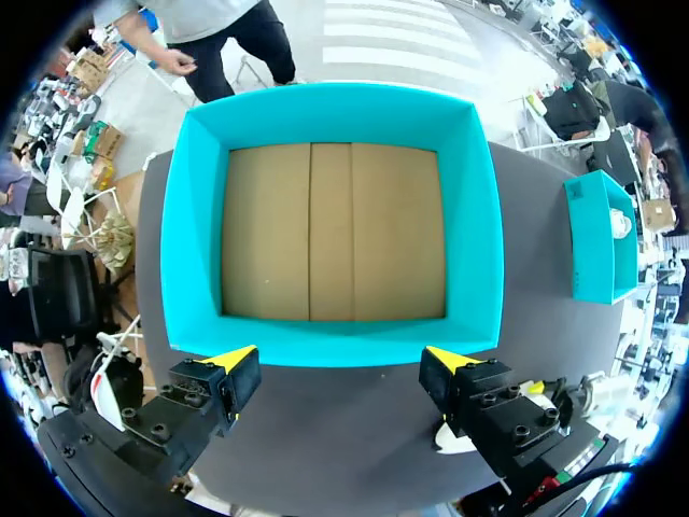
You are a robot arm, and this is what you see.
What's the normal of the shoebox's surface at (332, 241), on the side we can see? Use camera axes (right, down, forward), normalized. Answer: x=0.03, y=-0.02, z=-1.00
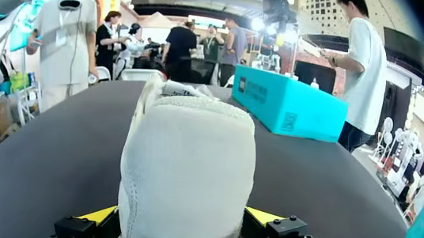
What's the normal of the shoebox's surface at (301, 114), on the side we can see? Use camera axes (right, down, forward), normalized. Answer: x=0.18, y=0.38, z=-0.91
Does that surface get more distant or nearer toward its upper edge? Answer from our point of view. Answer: Nearer
